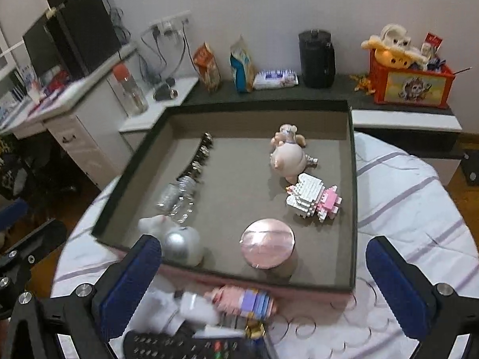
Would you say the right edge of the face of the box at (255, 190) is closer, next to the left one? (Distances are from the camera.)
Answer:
yes
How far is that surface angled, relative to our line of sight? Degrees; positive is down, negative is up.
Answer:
-36
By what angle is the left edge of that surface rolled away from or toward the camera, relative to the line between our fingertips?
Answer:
away by 11°
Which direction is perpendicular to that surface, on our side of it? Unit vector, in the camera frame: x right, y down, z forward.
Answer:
x=-0.25, y=-0.61, z=-0.75
